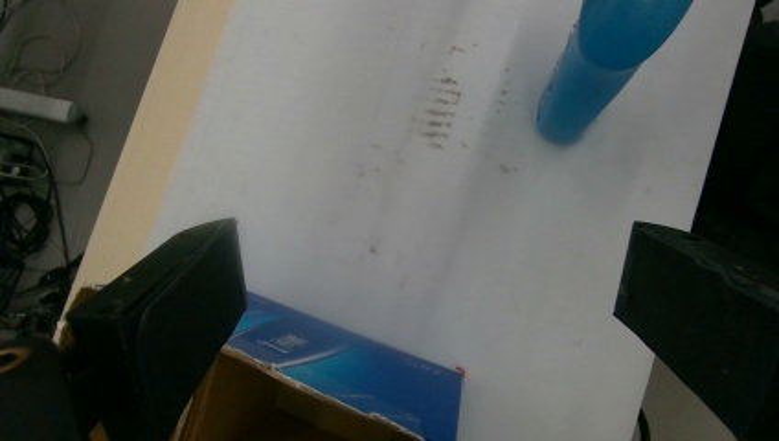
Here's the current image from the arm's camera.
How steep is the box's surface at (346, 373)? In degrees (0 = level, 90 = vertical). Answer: 89°
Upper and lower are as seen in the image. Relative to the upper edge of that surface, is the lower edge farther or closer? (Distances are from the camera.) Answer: closer
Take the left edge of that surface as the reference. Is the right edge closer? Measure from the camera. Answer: no
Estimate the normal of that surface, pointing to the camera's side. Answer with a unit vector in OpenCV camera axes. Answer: x=0.32, y=-0.95, z=0.05
